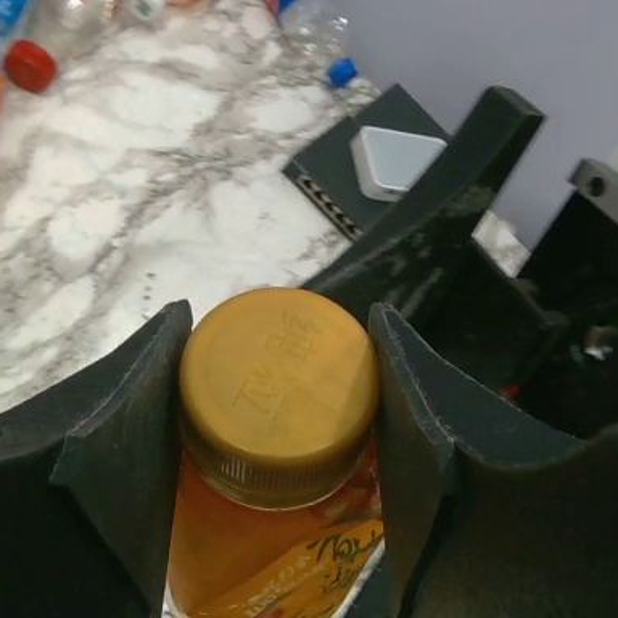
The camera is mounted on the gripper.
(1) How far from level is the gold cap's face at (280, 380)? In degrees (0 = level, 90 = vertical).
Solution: 23 degrees.
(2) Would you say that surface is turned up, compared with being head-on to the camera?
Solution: Yes.
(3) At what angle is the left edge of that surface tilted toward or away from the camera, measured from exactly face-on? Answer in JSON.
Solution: {"direction": "toward", "degrees": 5}
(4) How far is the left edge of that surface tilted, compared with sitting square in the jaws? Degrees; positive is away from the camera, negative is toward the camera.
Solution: -7
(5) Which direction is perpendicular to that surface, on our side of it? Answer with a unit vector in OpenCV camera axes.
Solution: (0.12, -0.58, -0.80)
